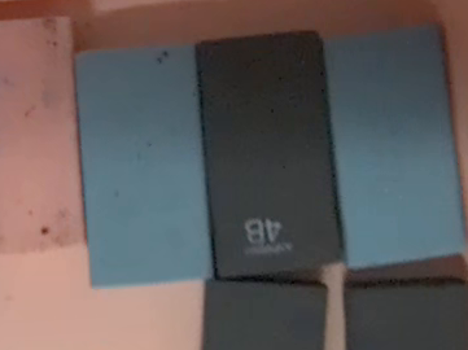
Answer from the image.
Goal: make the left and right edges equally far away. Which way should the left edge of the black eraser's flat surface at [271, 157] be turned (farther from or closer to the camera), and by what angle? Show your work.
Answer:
Normal (right, down, forward): [0.04, 0.01, -1.00]
Result: turn it 5° farther from the camera
